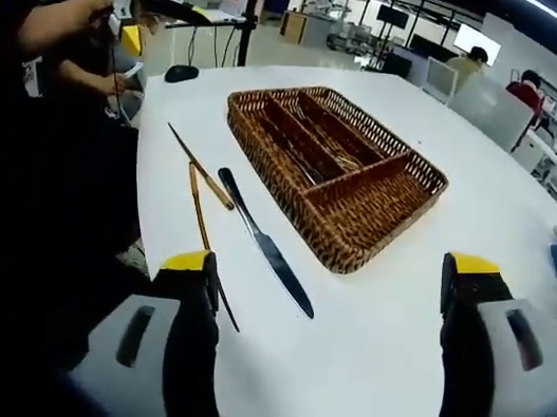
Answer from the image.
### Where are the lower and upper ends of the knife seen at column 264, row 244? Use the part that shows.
column 317, row 315 and column 221, row 168

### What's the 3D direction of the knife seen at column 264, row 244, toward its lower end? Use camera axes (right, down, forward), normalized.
x=0.51, y=0.72, z=-0.47

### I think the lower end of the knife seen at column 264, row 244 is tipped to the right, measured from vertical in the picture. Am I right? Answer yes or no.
yes

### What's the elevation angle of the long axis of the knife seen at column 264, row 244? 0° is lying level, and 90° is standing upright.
0 degrees

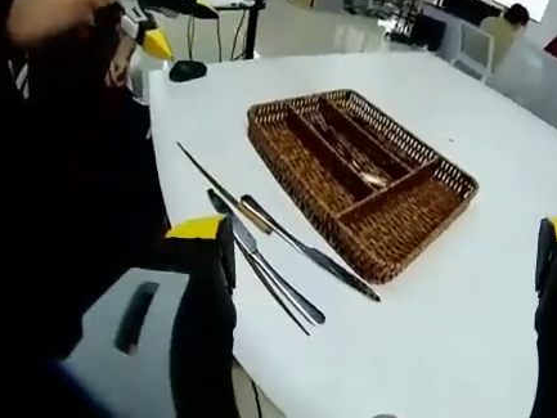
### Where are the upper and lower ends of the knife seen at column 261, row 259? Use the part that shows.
column 211, row 187 and column 321, row 323

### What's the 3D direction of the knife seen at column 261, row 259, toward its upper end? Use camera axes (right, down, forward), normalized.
x=-0.57, y=-0.68, z=0.46

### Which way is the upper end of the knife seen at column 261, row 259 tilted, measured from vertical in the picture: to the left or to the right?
left

